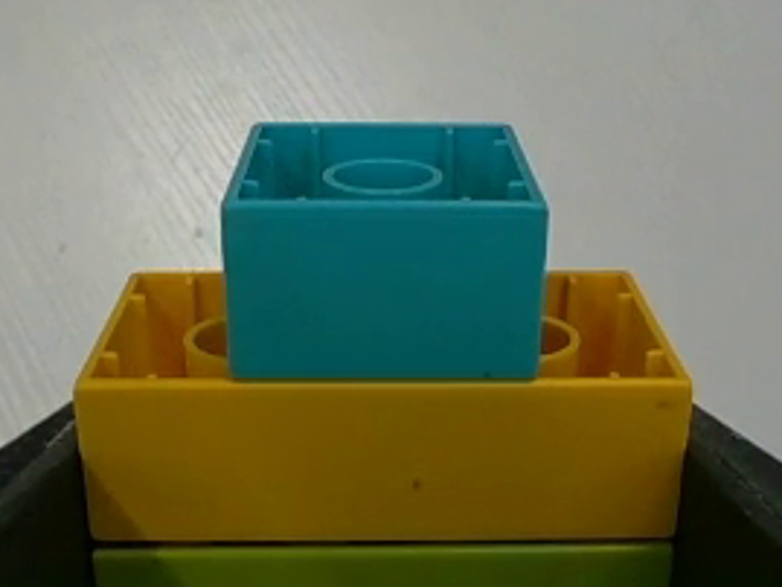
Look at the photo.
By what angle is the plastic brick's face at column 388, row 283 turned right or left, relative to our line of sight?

2° right

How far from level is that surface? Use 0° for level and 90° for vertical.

45°

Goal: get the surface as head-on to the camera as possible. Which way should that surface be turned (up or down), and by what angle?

turn it 23° up

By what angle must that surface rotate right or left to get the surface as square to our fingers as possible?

turn it 2° left

